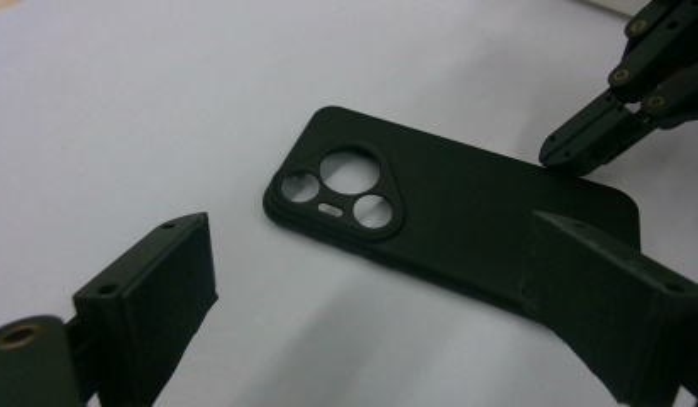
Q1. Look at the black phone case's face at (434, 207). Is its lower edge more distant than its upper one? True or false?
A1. false

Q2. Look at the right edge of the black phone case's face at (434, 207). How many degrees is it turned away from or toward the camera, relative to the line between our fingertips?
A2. away from the camera by 3°

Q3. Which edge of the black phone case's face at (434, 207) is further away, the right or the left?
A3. the right edge

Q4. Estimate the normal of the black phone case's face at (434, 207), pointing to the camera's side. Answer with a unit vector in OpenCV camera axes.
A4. x=0.08, y=-0.55, z=-0.83

